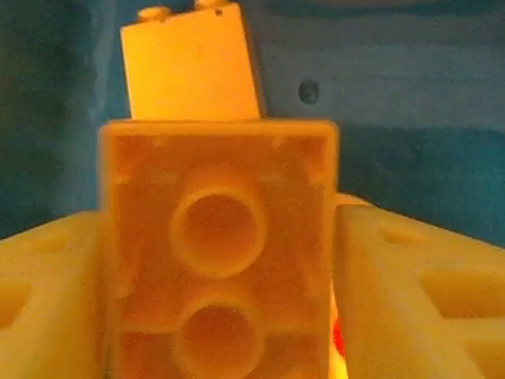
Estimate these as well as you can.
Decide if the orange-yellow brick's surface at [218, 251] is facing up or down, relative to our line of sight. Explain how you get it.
Normal (right, down, forward): (0.07, 0.31, -0.95)
Result: Down
